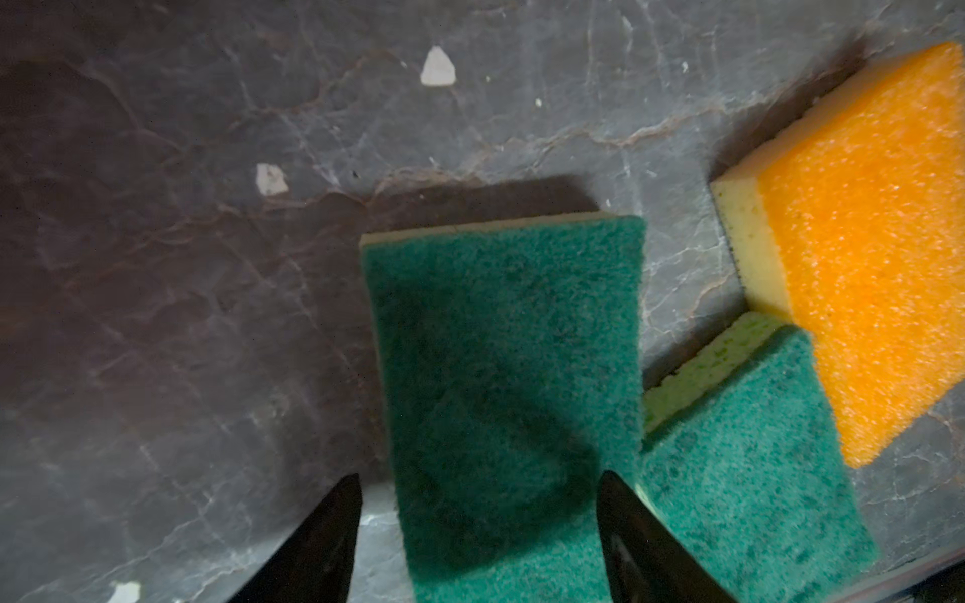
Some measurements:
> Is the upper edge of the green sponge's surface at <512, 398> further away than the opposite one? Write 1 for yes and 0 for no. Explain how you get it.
Normal (right, down, forward): x=0.23, y=0.21, z=-0.95
Result: 0
